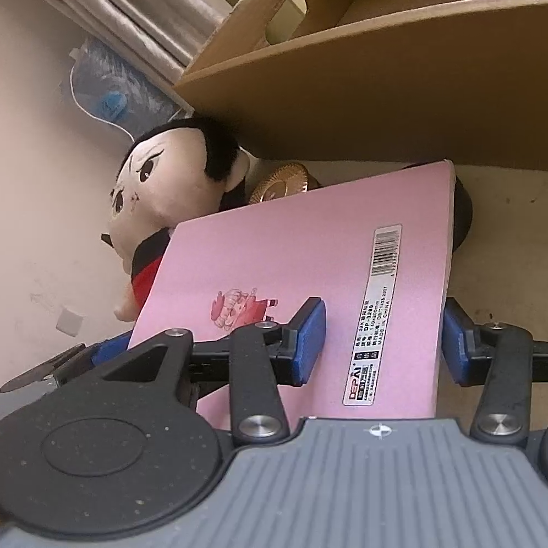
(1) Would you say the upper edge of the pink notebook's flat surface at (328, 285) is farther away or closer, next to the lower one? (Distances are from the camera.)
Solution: Farther away
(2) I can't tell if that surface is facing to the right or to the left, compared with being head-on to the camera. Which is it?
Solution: Left
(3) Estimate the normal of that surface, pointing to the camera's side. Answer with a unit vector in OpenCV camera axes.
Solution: [-0.61, -0.46, -0.65]
